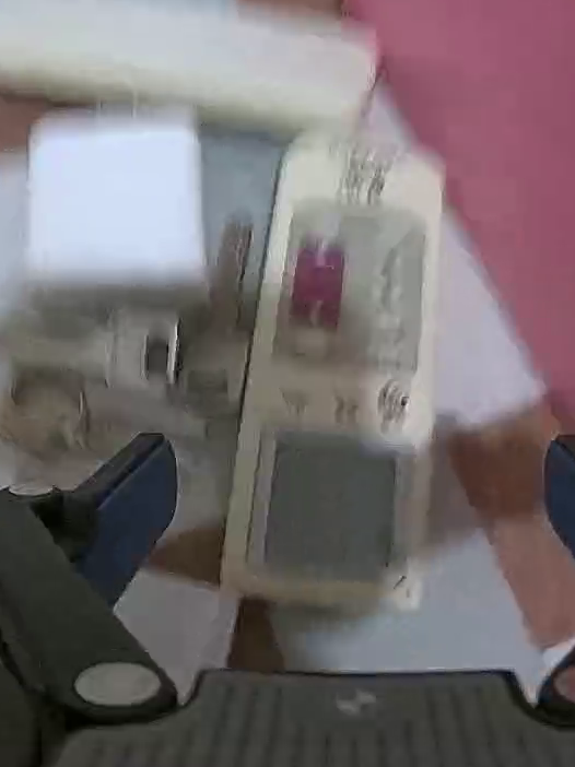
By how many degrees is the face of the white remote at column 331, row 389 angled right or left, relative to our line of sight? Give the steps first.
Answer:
Normal (right, down, forward): x=0.05, y=-0.31, z=-0.95
Result: Right by 6°
